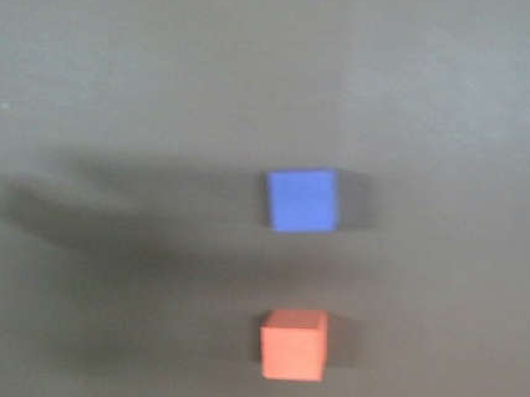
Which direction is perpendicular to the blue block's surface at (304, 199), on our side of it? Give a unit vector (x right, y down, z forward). (-0.32, 0.14, -0.94)
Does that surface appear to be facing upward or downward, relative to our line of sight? down
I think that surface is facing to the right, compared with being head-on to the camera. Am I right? nope
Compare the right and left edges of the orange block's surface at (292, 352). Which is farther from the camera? left
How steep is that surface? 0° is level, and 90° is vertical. 3 deg
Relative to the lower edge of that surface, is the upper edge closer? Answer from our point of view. yep
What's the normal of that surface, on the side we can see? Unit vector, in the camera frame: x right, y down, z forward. (-0.28, 0.10, -0.95)
